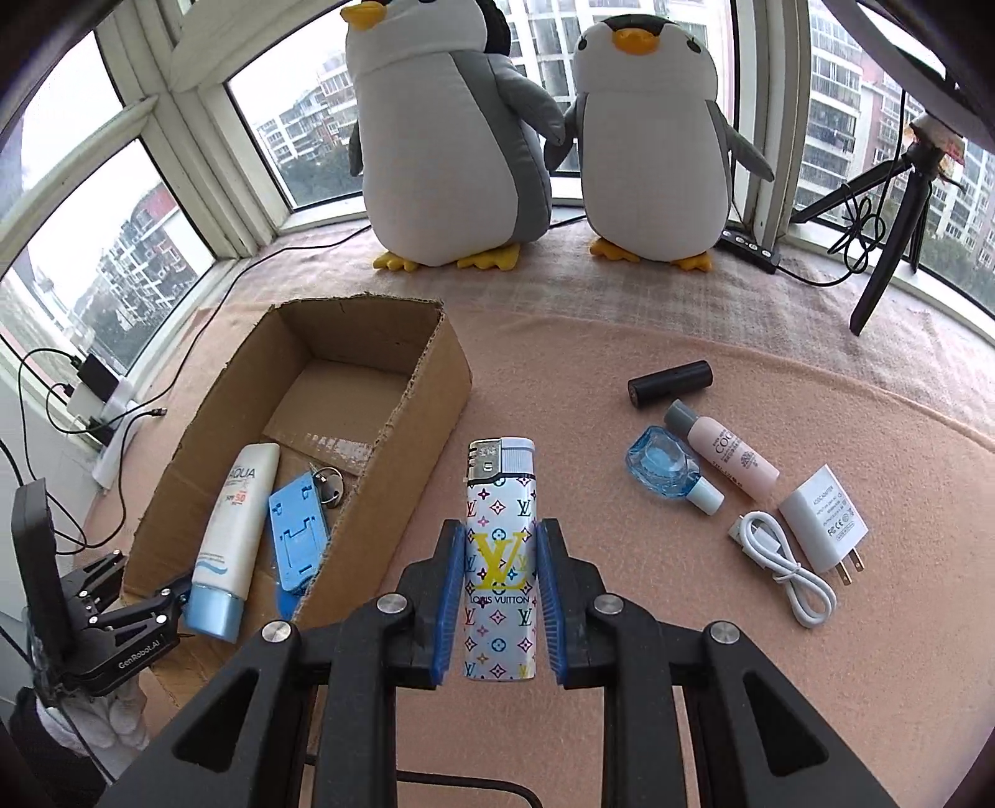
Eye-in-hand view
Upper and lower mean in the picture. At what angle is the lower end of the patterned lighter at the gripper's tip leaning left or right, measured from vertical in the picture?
2° left

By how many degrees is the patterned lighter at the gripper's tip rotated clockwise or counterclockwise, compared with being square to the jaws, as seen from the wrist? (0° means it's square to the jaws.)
3° clockwise

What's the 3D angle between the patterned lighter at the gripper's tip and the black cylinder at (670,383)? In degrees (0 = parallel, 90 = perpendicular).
75°

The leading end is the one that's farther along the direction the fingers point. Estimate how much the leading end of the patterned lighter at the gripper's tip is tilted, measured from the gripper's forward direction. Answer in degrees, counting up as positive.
55

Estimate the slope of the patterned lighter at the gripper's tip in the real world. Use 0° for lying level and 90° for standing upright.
10°

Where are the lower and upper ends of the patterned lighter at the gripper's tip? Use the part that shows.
(496,681) and (506,437)

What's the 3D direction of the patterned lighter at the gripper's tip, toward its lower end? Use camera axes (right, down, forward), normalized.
(-0.04, 0.91, -0.42)

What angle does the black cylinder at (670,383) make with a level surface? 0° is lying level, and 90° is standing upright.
1°

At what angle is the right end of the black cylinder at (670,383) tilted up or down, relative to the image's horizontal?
16° up

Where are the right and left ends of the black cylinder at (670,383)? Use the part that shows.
(711,371) and (629,395)

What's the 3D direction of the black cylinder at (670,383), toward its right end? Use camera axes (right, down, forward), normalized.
(0.96, -0.28, -0.06)

